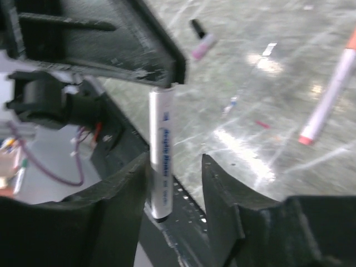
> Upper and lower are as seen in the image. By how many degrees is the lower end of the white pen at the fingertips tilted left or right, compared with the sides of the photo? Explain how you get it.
Ends: lower (161, 221); upper (160, 88)
Result: 1° right
